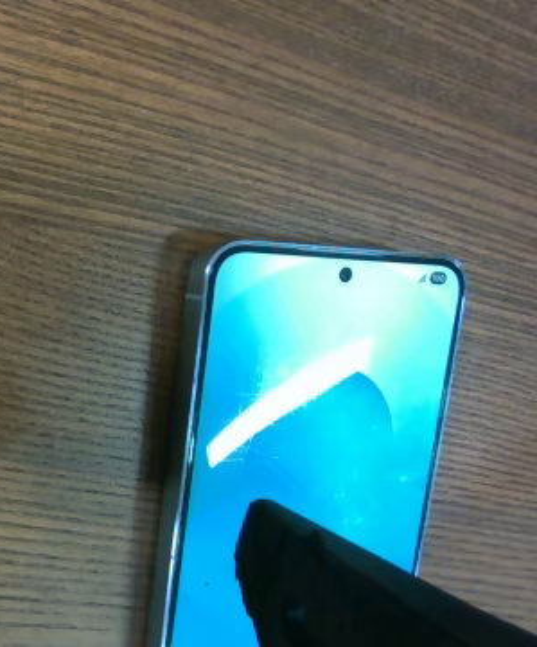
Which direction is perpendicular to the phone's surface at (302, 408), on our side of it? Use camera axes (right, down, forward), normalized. [0.63, 0.13, -0.77]
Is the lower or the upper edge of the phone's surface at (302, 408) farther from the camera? The lower edge
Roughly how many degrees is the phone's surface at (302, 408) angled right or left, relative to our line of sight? Right by 43 degrees
